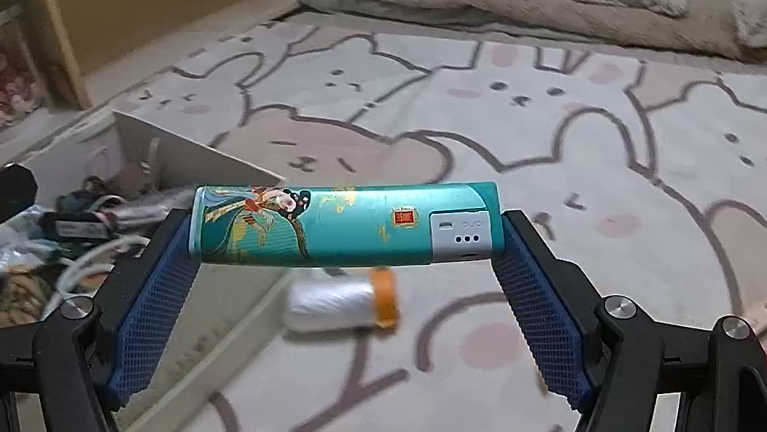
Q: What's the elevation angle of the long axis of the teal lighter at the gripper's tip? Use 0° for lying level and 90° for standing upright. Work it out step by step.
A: Ends: left (190, 220); right (502, 223)
Axis, right to left (right, down, forward): x=-1.00, y=0.00, z=-0.06
Up: x=-0.11, y=-0.73, z=-0.67
Result: 9°.
